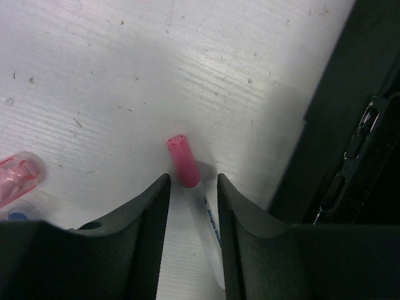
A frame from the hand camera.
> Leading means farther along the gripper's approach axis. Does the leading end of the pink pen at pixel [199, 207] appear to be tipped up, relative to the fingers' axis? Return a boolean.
true
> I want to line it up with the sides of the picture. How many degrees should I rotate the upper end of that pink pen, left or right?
turn it right by 18°
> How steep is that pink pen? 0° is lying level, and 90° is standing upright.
4°
